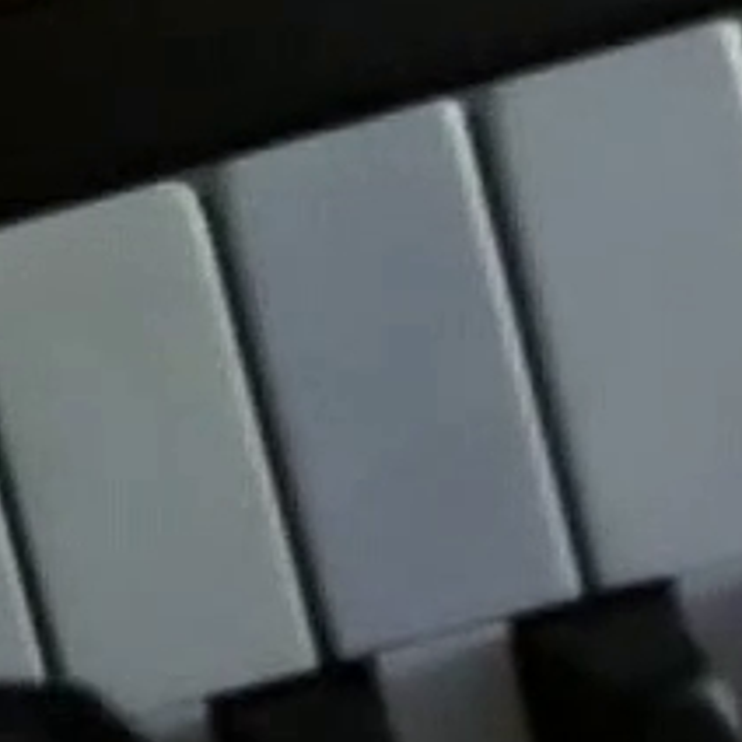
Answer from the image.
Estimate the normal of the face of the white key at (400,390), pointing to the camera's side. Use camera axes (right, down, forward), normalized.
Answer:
x=0.41, y=0.06, z=-0.91
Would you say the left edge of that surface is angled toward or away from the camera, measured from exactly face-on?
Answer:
Toward
